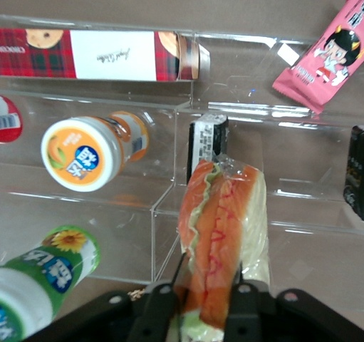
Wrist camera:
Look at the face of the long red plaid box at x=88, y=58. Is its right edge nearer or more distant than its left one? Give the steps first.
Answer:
Normal (right, down, forward): [-0.25, 0.29, -0.93]
Result: Nearer
